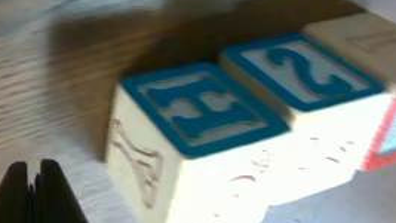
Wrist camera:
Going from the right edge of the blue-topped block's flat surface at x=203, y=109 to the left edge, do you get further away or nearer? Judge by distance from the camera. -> nearer
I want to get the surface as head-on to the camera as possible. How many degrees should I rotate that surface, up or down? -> turn it down by 49°
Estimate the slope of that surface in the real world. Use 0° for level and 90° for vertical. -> 86°
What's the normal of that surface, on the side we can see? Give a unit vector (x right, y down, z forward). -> (0.21, -0.74, -0.64)
